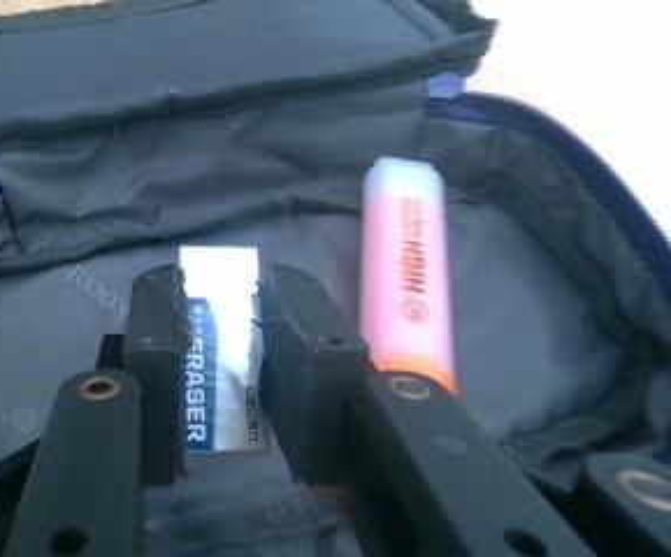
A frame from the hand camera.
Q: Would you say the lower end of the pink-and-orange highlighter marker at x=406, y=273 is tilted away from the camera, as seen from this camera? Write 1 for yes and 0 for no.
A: 0
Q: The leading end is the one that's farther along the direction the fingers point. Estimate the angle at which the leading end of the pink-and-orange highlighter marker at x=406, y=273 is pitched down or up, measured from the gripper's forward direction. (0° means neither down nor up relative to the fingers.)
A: Up by 41 deg.
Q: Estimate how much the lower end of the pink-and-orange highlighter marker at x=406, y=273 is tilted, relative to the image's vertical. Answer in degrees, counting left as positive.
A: -1
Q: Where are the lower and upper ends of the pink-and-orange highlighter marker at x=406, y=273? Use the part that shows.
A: x=408, y=391 and x=403, y=155
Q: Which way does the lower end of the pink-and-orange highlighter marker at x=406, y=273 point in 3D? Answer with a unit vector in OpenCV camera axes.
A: (-0.05, 0.83, -0.55)
